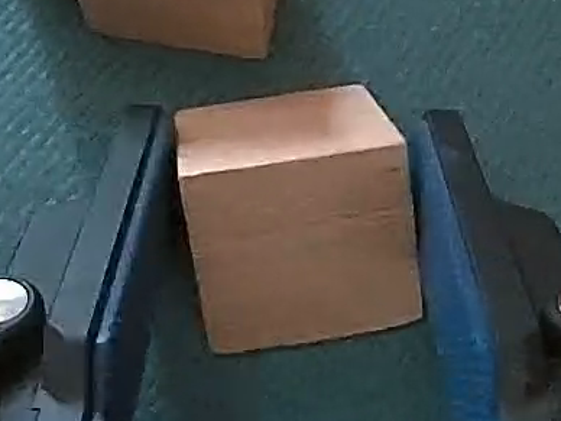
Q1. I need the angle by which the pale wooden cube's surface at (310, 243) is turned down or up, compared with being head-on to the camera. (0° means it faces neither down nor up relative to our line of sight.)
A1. 23° down

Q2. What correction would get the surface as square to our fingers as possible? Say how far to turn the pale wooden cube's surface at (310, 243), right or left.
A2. Turn it 6° left

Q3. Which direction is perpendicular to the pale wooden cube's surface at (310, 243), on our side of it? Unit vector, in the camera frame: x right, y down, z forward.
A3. [0.10, 0.36, -0.93]

